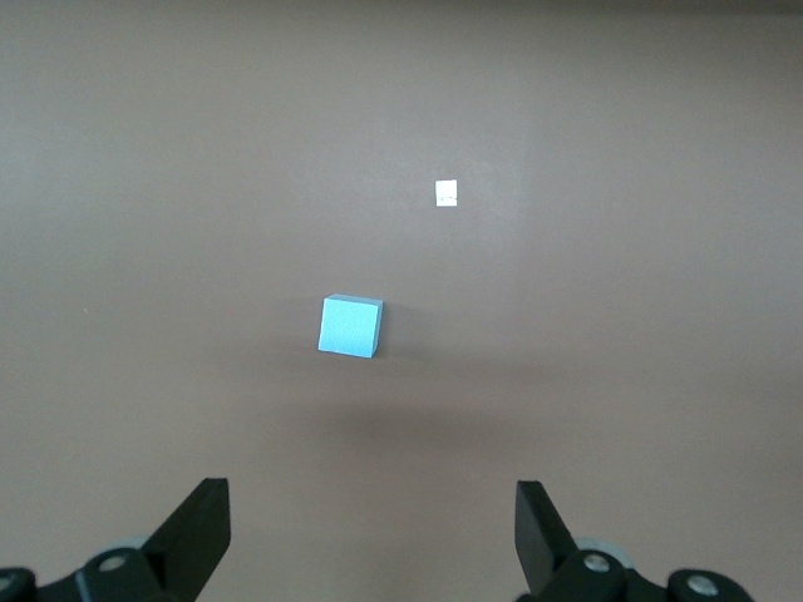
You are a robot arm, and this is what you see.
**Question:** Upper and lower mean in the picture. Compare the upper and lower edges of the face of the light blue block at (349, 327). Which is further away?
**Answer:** lower

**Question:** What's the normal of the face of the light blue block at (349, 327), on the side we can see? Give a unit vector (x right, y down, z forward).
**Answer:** x=-0.07, y=0.13, z=-0.99

